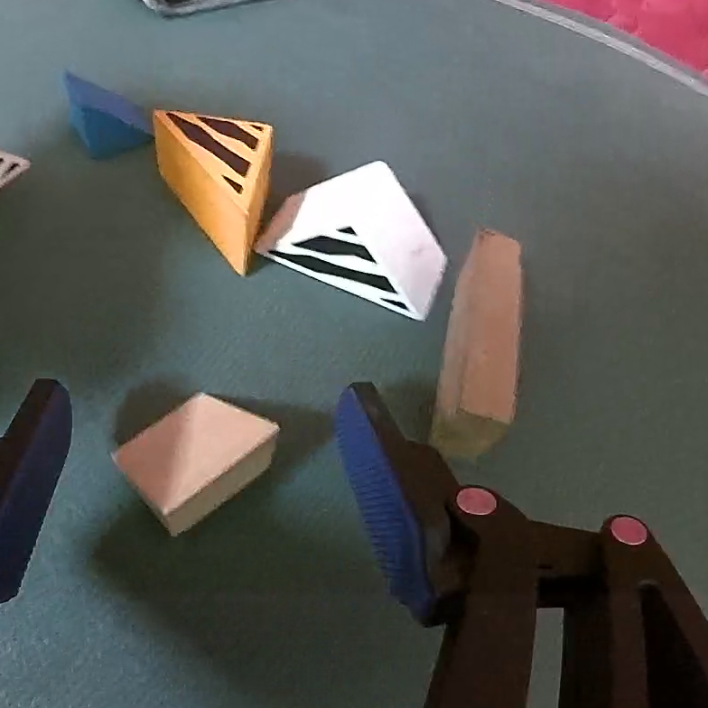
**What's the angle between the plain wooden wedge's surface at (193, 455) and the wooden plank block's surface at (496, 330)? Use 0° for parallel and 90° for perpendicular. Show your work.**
Normal (right, down, forward): (0.06, -0.65, -0.76)
Other normal: (0.17, -0.51, -0.84)
Result: 11°

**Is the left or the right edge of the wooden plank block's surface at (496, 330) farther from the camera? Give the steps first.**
Normal (right, down, forward): (0.17, -0.51, -0.84)
Result: right

